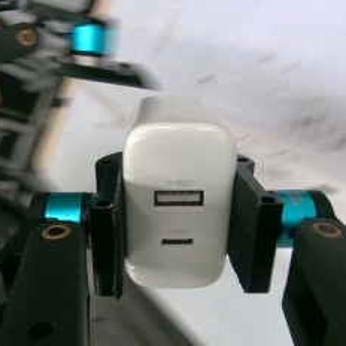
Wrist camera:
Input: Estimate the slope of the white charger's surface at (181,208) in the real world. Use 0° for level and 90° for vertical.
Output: 52°
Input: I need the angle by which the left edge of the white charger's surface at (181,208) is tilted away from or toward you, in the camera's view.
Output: 6° toward me
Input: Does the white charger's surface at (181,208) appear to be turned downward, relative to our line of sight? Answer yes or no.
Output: yes
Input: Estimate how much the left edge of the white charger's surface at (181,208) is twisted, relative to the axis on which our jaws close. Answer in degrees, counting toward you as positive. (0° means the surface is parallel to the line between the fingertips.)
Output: -1
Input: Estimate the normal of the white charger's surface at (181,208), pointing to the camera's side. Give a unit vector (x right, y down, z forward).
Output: (0.08, 0.28, -0.96)
